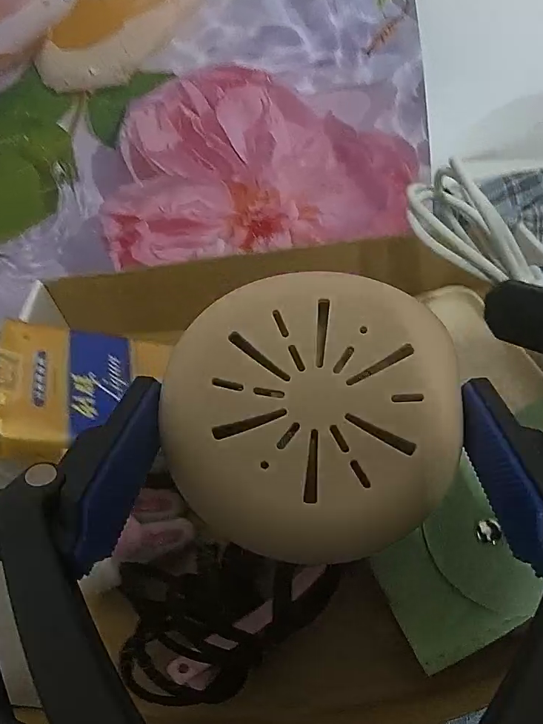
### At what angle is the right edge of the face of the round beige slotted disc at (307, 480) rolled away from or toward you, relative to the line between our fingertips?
1° away

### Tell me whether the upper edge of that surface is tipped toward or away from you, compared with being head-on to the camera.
away

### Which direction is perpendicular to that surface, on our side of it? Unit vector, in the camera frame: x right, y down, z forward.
x=-0.04, y=-0.43, z=-0.90

